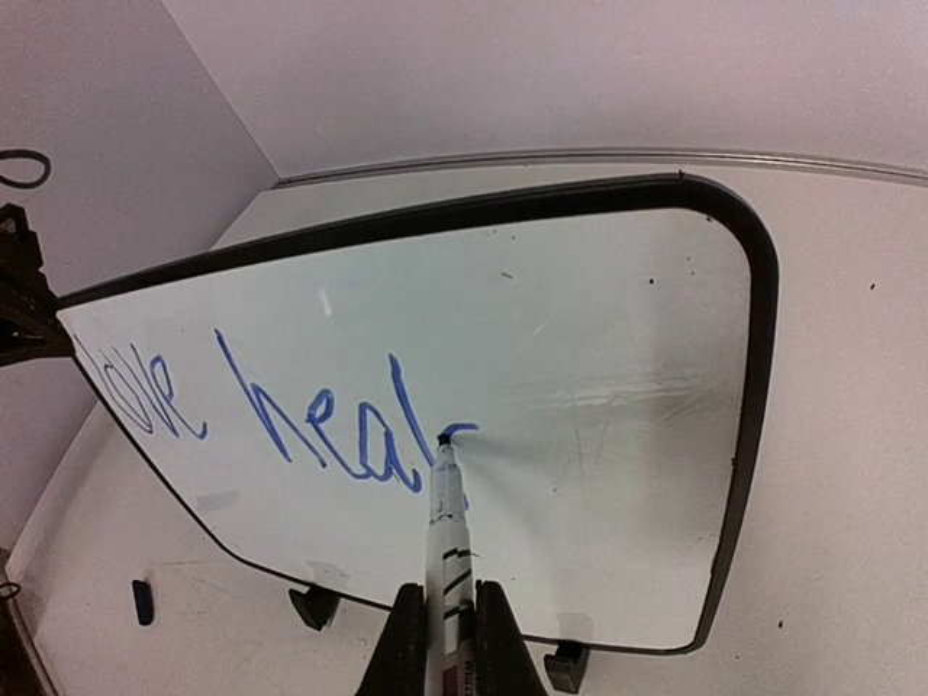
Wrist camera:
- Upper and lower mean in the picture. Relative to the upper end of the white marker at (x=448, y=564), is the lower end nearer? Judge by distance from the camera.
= Yes
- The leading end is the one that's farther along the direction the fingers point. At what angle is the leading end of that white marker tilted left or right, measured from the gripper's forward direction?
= 1° left
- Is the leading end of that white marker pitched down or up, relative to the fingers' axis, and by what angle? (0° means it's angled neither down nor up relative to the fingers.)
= 6° down
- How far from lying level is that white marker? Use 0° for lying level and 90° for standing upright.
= 27°
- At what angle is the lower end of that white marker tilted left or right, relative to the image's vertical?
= 1° right
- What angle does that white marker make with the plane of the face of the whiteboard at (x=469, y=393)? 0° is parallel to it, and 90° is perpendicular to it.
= 62°
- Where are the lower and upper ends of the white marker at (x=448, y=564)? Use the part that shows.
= (x=451, y=695) and (x=445, y=434)
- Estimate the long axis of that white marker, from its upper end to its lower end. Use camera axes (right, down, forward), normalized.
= x=0.04, y=0.34, z=-0.94
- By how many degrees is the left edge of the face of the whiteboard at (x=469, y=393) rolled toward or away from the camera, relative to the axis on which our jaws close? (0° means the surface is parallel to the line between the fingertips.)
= 20° away
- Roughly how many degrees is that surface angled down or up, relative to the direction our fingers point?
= 13° down
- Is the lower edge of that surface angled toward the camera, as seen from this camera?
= No
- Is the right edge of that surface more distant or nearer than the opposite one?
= Nearer
